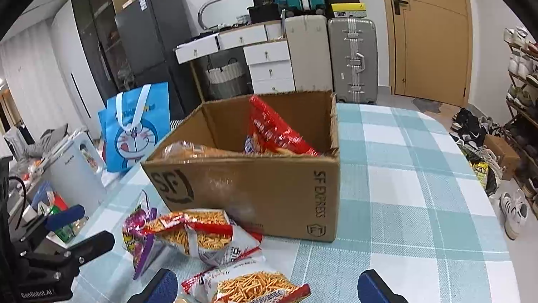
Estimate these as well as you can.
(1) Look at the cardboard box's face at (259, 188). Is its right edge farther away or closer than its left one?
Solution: Closer
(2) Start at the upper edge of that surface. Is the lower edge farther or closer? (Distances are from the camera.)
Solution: Farther
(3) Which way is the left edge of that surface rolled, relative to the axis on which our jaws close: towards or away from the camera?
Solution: Away
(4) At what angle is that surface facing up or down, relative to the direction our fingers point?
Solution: 36° down
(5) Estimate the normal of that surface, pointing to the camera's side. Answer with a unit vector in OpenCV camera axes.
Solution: (-0.27, 0.55, -0.79)
